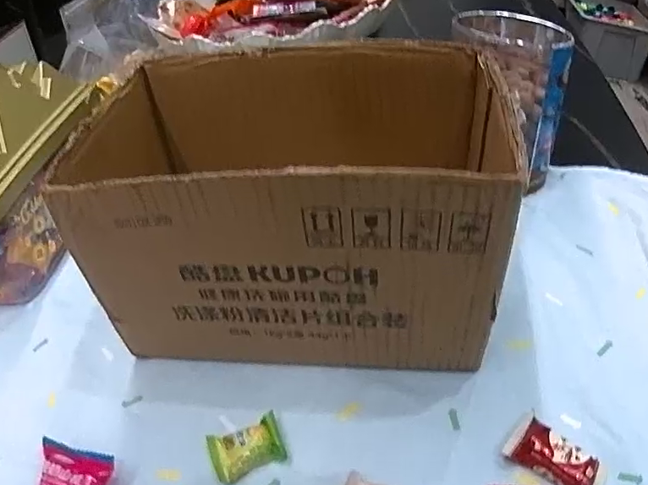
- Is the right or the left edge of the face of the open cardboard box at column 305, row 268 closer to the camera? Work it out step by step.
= Normal (right, down, forward): (-0.13, 0.70, -0.70)
Result: right
